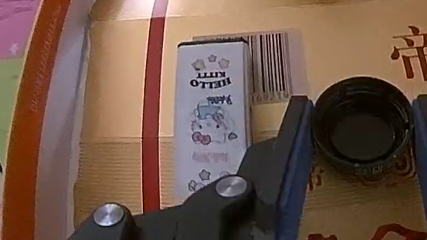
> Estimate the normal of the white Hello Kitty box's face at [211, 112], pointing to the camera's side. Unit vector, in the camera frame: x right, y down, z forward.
[-0.23, -0.32, -0.92]
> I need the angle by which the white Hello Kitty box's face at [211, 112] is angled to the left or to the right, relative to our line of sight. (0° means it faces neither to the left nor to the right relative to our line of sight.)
to the left by 14°
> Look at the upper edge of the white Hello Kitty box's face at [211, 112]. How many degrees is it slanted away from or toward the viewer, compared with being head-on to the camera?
away from the viewer by 20°
